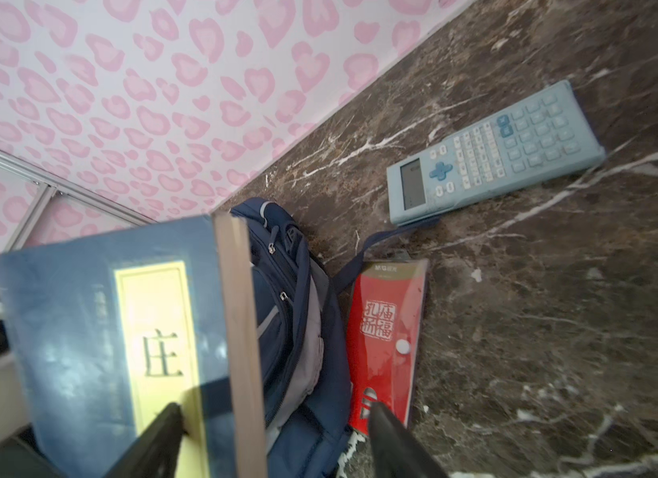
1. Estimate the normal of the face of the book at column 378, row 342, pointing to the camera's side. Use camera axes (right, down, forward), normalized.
[-0.62, -0.37, -0.69]
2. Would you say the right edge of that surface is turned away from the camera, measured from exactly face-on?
no
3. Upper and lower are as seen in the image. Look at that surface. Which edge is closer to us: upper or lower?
lower
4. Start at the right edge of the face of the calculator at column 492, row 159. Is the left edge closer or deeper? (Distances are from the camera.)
deeper
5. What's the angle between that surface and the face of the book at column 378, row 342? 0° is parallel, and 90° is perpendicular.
1 degree
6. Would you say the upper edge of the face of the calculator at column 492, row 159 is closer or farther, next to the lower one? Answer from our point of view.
farther
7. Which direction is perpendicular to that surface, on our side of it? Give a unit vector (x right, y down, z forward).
[-0.61, -0.37, -0.70]
